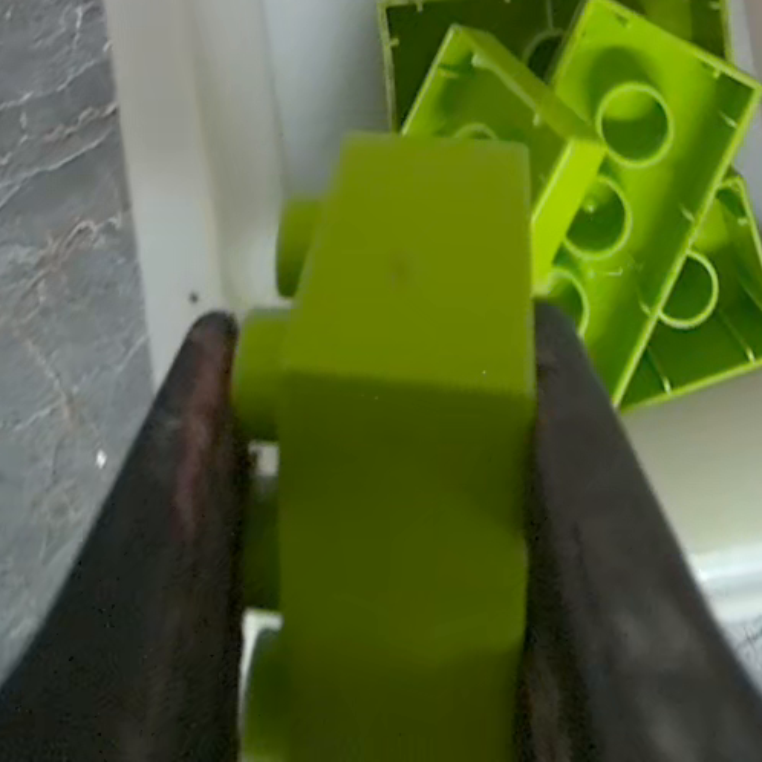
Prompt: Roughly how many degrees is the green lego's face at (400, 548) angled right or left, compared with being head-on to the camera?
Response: Left by 3 degrees

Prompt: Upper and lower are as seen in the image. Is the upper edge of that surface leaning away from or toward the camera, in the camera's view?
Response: Toward

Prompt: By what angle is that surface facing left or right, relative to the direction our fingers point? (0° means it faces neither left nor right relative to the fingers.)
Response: Left by 3 degrees

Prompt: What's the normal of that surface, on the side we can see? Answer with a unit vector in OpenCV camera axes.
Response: [-0.06, 0.51, -0.86]

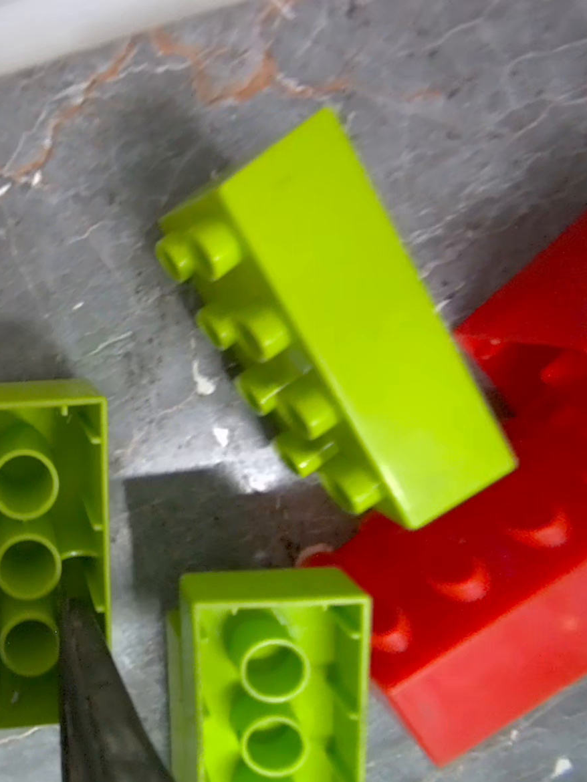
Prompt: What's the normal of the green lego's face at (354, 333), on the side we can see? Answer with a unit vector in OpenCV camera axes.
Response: [0.53, 0.15, -0.83]

